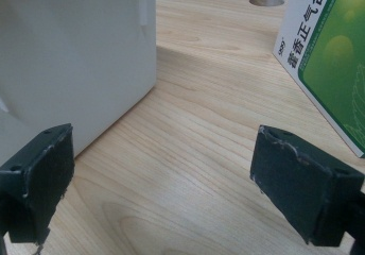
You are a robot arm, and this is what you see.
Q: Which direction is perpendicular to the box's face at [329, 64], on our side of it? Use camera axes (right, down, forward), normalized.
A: (-0.99, 0.07, -0.10)
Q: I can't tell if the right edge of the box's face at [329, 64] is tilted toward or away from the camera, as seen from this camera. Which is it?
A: toward the camera
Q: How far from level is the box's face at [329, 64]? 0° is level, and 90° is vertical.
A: 89°
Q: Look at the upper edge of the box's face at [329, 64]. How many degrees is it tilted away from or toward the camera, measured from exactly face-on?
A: 1° toward the camera
